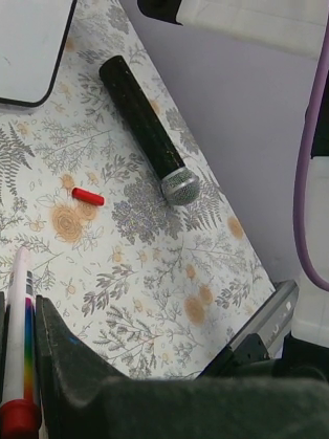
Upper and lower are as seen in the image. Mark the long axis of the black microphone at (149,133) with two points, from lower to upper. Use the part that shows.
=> (189,203) and (106,61)
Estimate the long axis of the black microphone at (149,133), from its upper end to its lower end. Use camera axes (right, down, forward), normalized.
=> (0.48, 0.88, -0.04)
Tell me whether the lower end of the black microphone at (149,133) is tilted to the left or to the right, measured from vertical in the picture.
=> To the right.
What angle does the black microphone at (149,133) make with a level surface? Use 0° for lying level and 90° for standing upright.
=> 3 degrees.
